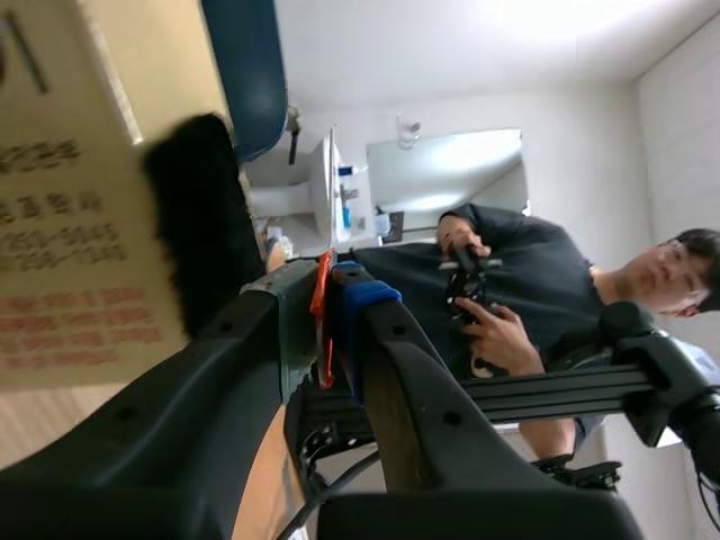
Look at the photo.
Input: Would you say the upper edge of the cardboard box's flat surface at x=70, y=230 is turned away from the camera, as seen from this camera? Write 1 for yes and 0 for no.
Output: 0
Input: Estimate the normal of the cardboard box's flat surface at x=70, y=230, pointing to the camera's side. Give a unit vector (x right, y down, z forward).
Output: (-0.02, 0.53, -0.85)
